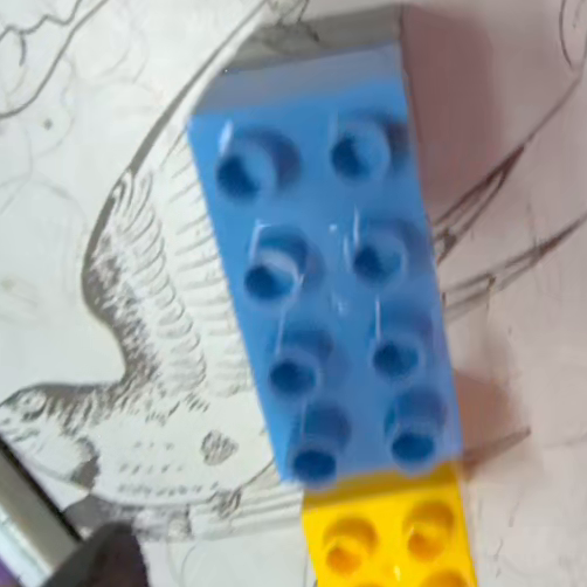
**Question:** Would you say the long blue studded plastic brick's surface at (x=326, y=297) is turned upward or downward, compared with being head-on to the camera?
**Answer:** downward

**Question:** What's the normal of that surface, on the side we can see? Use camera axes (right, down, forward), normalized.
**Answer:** x=-0.07, y=0.50, z=-0.86

